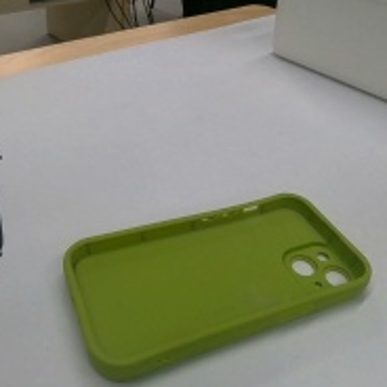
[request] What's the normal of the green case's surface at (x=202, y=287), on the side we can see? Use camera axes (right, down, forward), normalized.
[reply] x=0.11, y=-0.76, z=-0.64
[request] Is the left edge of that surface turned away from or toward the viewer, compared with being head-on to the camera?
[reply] Toward the viewer.
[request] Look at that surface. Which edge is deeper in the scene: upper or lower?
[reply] The upper edge.
